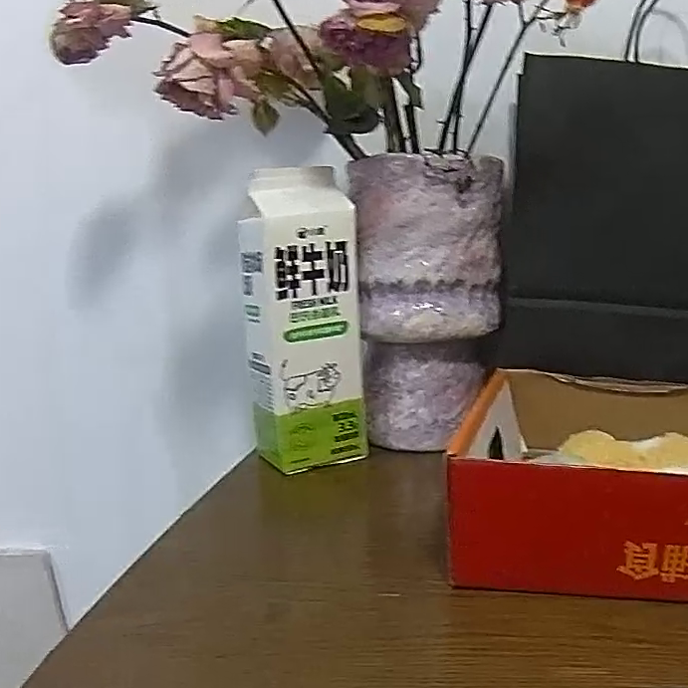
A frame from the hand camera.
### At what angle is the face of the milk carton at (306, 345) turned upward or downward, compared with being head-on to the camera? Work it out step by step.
Normal (right, down, forward): x=0.39, y=0.11, z=-0.92
Result: down by 6°

